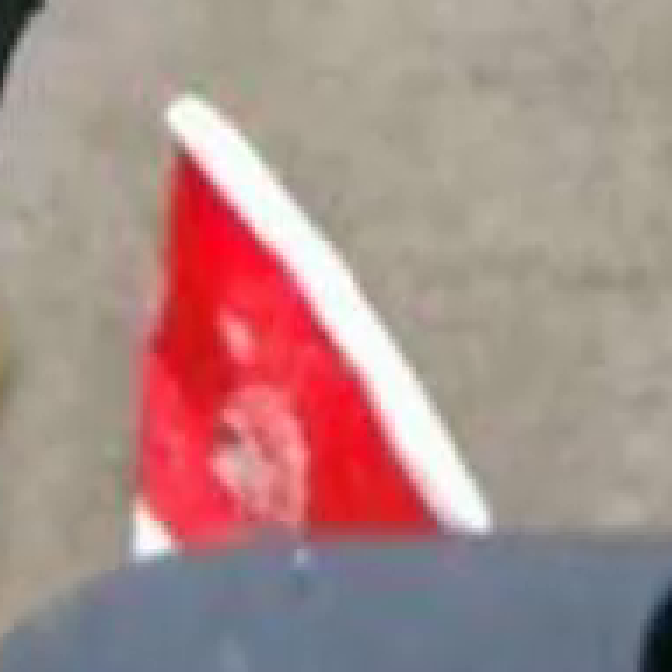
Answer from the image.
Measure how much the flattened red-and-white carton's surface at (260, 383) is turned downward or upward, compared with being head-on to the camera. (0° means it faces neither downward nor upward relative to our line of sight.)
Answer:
Down by 7 deg
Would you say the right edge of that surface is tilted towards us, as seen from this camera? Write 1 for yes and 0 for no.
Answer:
1
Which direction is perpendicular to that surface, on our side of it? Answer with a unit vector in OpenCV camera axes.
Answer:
(-0.76, 0.07, -0.65)
